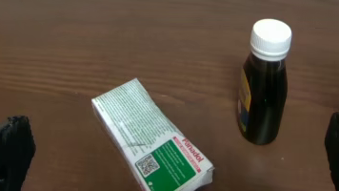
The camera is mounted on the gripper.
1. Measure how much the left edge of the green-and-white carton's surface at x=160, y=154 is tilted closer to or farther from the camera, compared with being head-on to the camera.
Farther by 6°
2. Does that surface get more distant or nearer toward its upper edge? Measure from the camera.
More distant
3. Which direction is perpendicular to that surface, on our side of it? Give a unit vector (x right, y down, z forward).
[-0.06, -0.61, -0.79]
